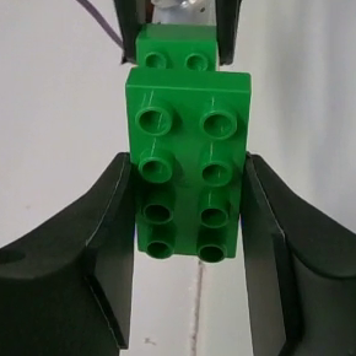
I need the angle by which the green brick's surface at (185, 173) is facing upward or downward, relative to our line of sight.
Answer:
downward by 39 degrees
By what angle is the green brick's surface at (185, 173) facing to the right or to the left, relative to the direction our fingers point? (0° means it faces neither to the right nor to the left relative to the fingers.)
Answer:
to the left by 5 degrees
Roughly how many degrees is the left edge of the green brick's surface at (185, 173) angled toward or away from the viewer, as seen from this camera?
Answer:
away from the viewer by 7 degrees
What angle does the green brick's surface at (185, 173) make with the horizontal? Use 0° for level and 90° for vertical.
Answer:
63 degrees
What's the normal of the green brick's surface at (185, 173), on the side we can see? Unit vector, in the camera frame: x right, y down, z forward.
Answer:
[-0.10, 0.64, -0.76]
